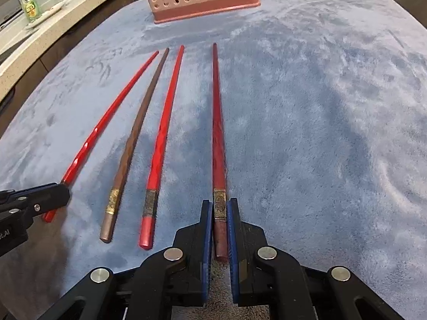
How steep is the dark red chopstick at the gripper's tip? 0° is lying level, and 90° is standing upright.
5 degrees
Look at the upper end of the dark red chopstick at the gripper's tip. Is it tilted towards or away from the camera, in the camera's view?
away
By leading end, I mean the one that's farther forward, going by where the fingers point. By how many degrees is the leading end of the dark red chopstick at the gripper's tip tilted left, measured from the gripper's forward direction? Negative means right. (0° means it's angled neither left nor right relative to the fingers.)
2
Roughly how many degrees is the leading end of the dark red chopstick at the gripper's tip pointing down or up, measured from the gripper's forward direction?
33 degrees up
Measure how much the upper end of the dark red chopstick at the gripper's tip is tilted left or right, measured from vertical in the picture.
2 degrees left
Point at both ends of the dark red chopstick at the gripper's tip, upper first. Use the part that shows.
(214,43) and (222,262)
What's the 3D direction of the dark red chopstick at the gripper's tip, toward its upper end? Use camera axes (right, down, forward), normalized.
x=-0.01, y=-0.77, z=0.64
